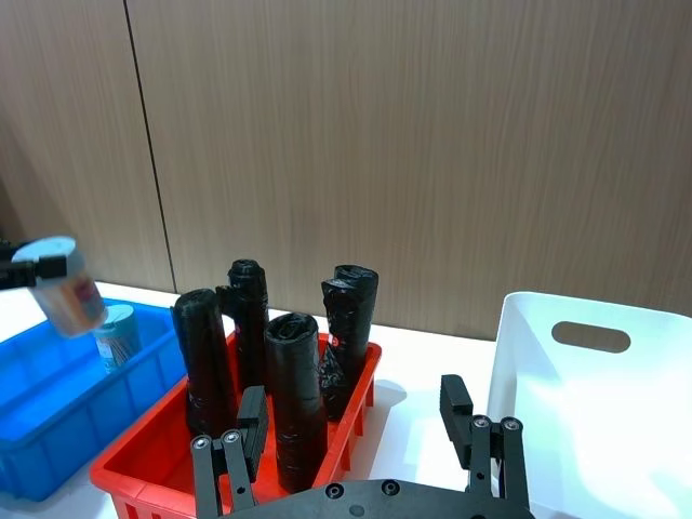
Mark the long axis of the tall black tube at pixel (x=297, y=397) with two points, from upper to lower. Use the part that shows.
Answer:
(x=292, y=313) and (x=302, y=491)
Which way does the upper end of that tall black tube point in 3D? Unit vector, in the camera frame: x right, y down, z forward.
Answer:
[0.00, -0.92, -0.39]
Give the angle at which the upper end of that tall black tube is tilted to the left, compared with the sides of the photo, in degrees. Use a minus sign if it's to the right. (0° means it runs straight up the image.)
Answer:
3
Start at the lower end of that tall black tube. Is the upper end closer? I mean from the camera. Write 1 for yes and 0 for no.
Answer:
1
